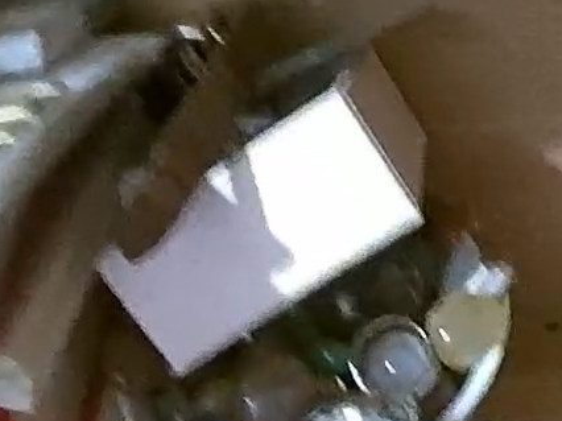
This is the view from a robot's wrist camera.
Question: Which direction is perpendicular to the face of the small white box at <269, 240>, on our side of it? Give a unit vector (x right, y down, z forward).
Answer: [-0.15, 0.35, -0.92]

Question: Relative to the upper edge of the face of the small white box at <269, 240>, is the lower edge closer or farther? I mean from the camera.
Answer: farther

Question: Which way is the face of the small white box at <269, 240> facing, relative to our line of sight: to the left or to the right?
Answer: left

